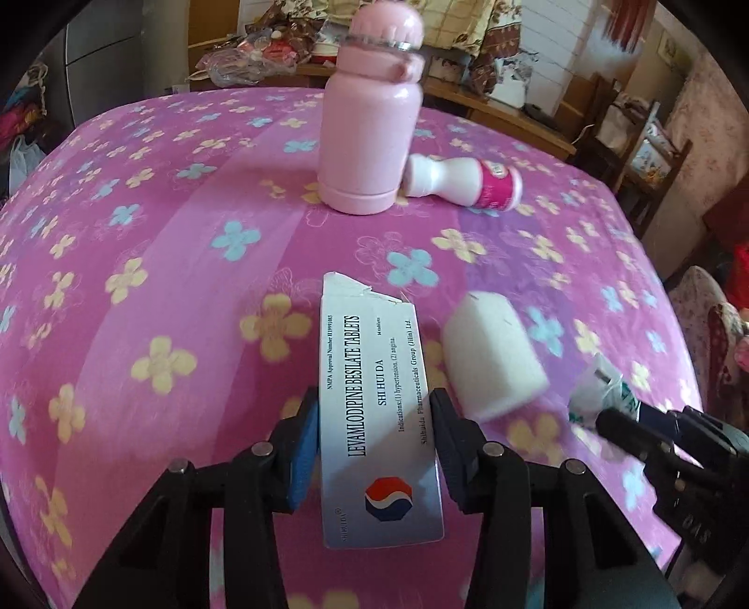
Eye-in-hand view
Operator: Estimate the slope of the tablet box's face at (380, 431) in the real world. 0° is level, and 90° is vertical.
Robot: 2 deg.
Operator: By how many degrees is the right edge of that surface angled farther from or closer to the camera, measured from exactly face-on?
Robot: 10 deg farther.
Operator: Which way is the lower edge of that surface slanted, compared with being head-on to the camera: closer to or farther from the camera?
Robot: Closer.
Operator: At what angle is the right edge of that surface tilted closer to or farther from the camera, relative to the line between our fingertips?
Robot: 8 deg farther.
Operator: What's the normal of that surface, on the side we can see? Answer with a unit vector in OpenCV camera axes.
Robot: [0.15, -0.56, -0.82]
